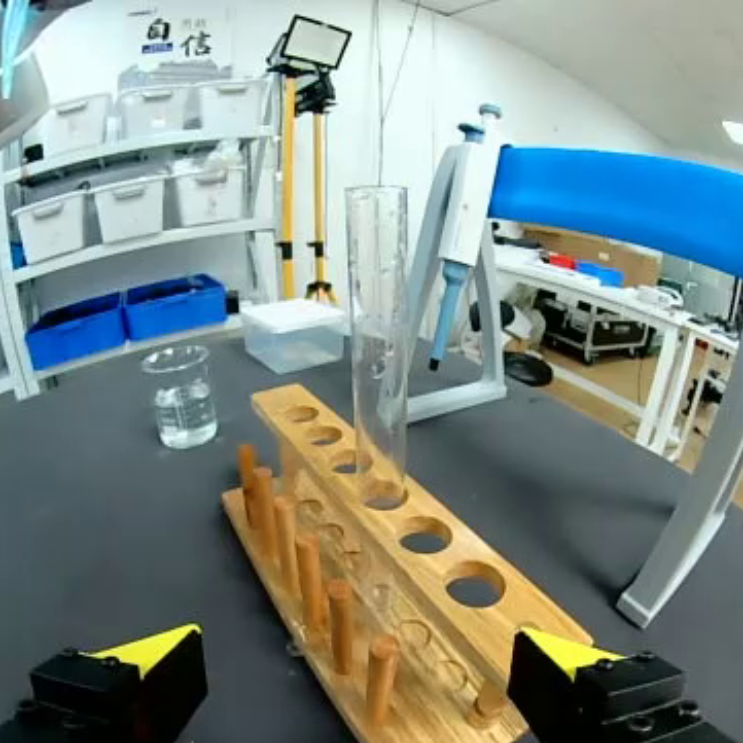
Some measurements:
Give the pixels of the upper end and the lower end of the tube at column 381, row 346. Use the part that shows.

column 379, row 186 and column 380, row 509

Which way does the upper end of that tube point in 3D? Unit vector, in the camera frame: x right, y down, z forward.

[-0.01, -0.93, -0.38]

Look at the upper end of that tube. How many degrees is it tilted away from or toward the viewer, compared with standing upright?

1 degree toward

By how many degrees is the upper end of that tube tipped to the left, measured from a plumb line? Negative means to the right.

1

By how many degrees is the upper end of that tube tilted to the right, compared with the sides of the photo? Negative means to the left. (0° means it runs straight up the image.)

0

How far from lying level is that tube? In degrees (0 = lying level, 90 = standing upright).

89 degrees

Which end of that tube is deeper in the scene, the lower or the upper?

Lower

